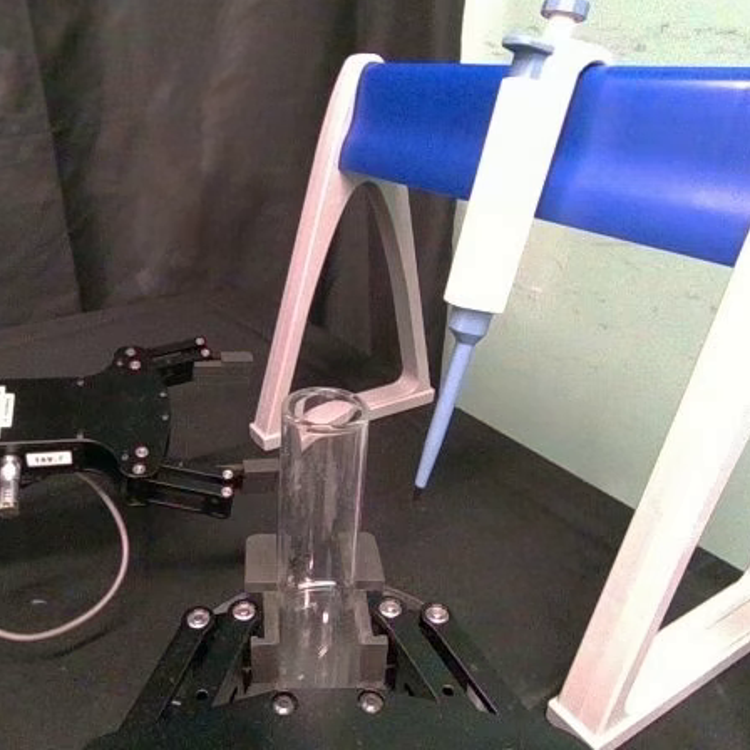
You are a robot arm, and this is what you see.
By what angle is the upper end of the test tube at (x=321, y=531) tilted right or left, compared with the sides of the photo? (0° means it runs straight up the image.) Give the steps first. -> Ends: upper (x=328, y=388); lower (x=314, y=689)
Result: 3 deg right.
